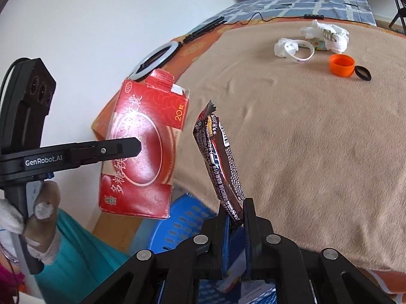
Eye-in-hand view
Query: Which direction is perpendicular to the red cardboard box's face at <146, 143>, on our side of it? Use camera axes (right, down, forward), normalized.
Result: x=0.40, y=-0.02, z=-0.92
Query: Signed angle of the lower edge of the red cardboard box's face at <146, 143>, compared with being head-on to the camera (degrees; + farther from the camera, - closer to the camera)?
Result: -4
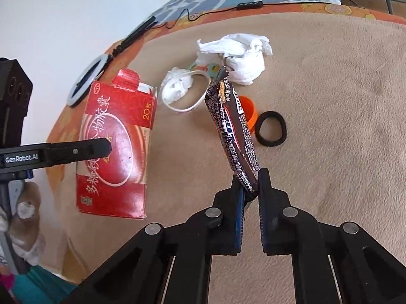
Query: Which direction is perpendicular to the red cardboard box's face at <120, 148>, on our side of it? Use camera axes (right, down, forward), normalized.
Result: x=0.36, y=-0.14, z=-0.92
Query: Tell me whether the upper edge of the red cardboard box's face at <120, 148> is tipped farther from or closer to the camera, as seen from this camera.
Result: Farther
